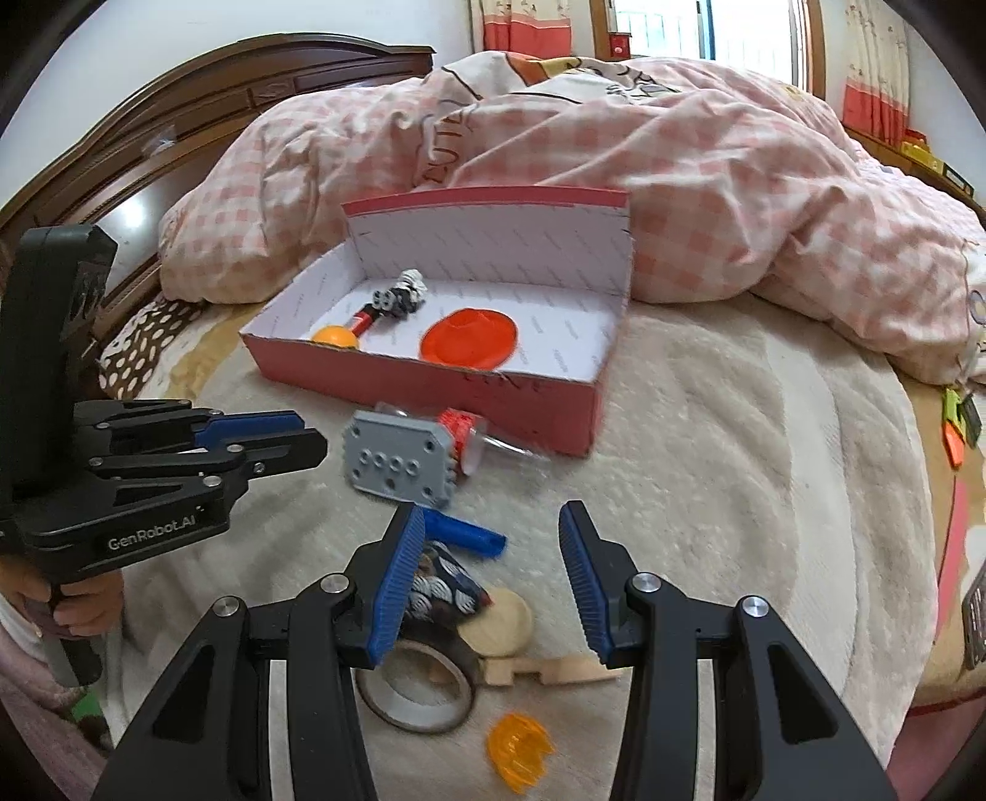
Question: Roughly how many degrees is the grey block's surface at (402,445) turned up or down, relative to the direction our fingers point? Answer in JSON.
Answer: {"direction": "up", "degrees": 8}

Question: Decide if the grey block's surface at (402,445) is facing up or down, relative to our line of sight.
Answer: Down.

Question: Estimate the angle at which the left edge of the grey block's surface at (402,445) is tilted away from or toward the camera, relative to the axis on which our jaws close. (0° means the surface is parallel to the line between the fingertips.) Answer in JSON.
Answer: {"direction": "away", "degrees": 20}

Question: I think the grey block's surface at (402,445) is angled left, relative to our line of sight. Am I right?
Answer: Yes.

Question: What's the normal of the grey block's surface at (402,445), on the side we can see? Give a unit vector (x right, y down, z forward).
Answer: [-0.33, 0.08, -0.94]

